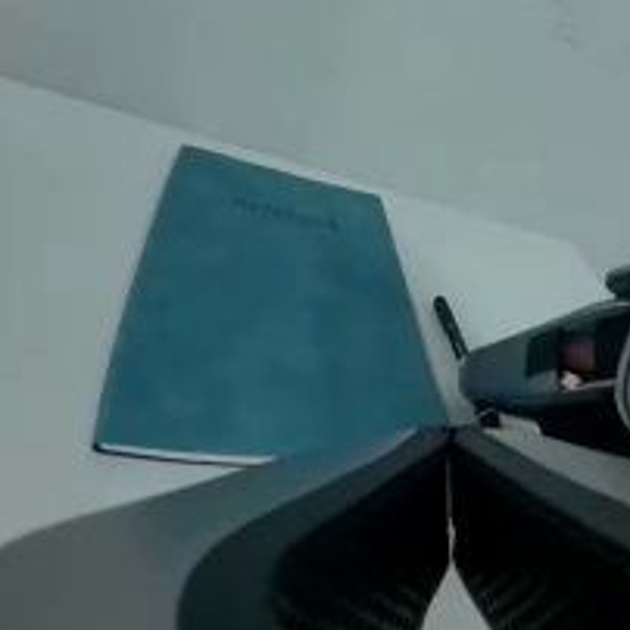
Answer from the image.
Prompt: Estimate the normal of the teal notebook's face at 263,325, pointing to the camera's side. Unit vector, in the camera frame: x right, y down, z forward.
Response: x=0.29, y=-0.64, z=-0.71

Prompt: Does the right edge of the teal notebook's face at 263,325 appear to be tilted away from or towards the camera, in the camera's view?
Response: Away from the camera.

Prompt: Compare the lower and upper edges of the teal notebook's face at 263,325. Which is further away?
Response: The upper edge.

